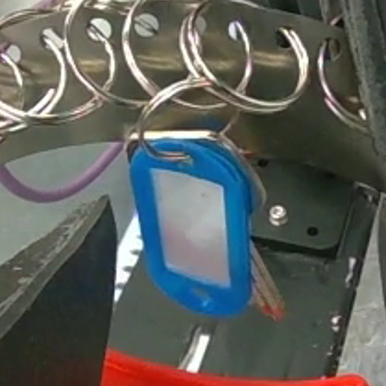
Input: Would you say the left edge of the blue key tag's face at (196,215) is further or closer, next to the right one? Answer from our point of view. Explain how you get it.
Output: Normal (right, down, forward): x=-0.37, y=0.64, z=-0.67
Result: Further
